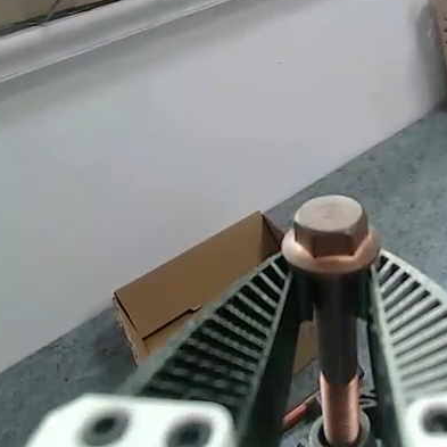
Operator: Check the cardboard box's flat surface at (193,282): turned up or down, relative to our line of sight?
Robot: down
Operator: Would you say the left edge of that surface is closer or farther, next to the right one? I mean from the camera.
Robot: closer
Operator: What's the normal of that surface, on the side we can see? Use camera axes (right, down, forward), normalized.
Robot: x=0.21, y=0.17, z=-0.96
